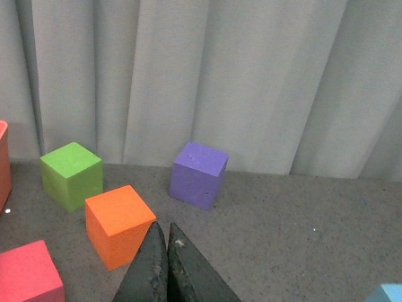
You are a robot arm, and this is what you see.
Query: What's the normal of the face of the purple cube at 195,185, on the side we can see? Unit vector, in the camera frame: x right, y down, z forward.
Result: (-0.32, 0.50, -0.80)
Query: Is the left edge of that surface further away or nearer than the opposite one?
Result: Further away.
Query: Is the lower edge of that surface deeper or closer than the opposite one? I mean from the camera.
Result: Deeper.
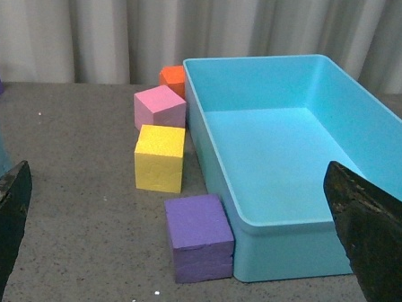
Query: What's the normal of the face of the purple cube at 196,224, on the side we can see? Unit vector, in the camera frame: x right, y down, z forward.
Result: (0.04, -0.75, -0.66)
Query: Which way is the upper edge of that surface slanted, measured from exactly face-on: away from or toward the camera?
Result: Away.
